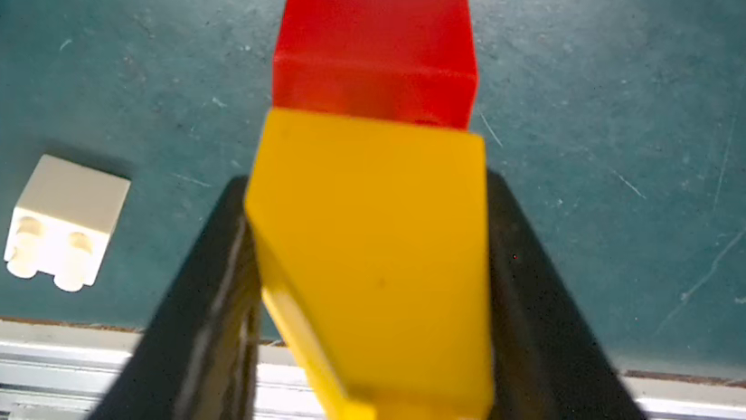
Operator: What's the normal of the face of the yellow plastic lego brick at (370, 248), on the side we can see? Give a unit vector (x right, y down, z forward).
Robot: x=0.00, y=-0.32, z=-0.95
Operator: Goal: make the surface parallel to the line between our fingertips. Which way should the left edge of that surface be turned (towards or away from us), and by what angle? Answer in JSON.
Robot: {"turn": "towards", "degrees": 2}
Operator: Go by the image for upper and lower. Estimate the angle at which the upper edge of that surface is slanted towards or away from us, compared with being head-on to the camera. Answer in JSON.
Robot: {"direction": "away", "degrees": 16}
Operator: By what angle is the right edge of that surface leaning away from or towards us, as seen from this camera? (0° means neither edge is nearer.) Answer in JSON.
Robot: {"direction": "none", "degrees": 0}
